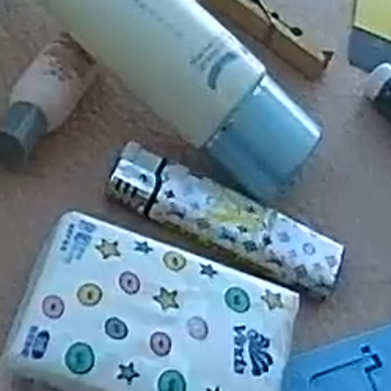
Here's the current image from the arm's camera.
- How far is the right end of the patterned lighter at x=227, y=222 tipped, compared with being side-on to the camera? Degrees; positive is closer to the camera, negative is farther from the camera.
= -2
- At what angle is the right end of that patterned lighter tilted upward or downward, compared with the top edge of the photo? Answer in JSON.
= {"direction": "down", "degrees": 26}
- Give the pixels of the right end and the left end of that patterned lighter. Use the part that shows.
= x=339, y=278 and x=114, y=167
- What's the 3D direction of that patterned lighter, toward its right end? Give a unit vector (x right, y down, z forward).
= (0.90, 0.43, 0.00)
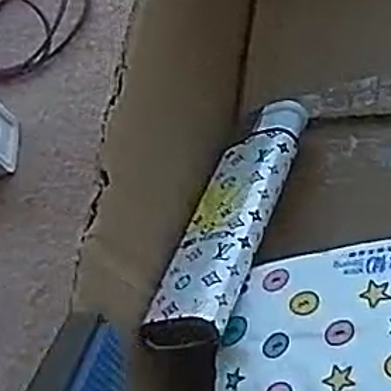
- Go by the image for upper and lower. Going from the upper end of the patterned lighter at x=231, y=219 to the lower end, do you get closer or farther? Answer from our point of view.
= Closer
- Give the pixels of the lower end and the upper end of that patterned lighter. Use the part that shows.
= x=177, y=340 and x=286, y=98
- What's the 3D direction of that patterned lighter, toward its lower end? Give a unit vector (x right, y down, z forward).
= (-0.35, 0.68, -0.64)
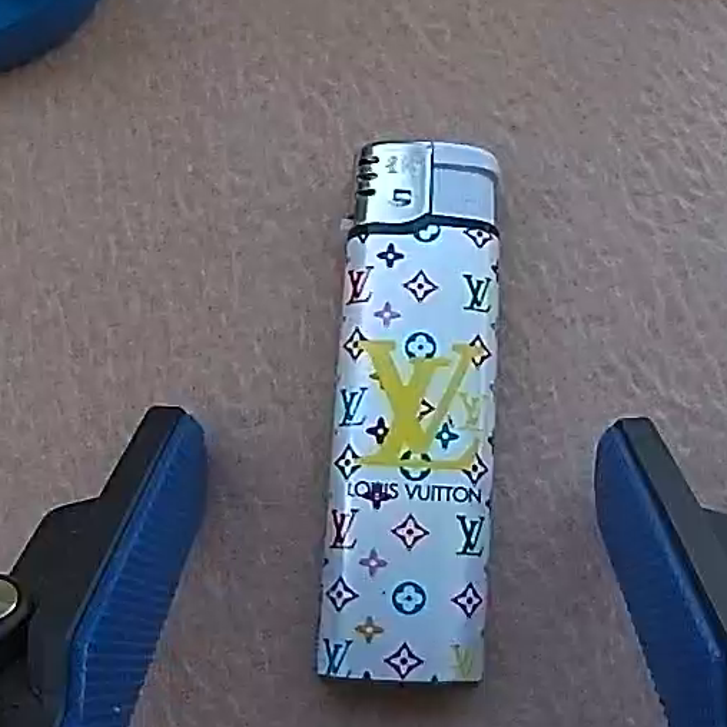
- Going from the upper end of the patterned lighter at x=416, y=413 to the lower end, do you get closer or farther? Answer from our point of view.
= Closer
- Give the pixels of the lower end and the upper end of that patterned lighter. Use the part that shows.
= x=404, y=683 and x=427, y=141
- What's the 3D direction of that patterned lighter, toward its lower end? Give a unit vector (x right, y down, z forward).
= (-0.06, 0.97, -0.23)
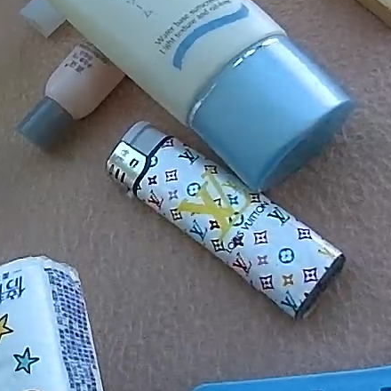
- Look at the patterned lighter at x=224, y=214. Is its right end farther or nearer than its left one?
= Nearer
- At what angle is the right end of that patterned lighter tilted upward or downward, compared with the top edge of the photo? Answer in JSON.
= {"direction": "down", "degrees": 35}
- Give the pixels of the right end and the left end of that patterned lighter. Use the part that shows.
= x=327, y=289 and x=117, y=144
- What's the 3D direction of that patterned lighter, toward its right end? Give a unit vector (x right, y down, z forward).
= (0.73, 0.48, -0.49)
